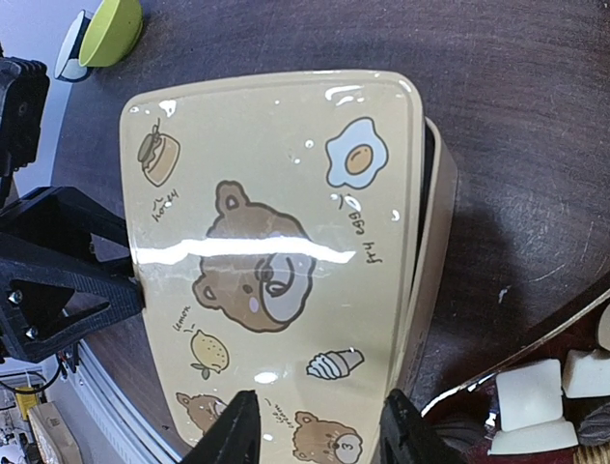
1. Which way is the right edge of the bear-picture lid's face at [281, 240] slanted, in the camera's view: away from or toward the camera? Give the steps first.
Normal (right, down, forward): x=-0.29, y=0.25, z=-0.93
Result: Toward.
